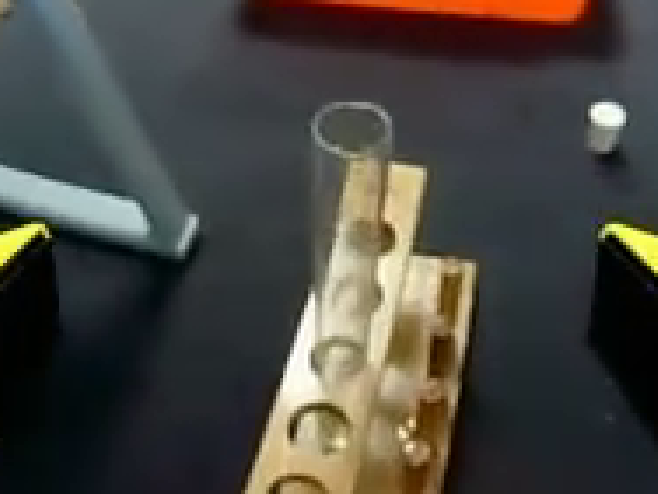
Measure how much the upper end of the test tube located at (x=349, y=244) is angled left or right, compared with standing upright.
right by 3°
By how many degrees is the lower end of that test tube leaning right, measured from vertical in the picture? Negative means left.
-3
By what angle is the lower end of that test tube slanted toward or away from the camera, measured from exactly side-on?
away by 54°
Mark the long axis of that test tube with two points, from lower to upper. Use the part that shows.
(x=341, y=384) and (x=356, y=102)
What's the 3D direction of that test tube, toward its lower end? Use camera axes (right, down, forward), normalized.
[-0.01, 0.62, 0.79]
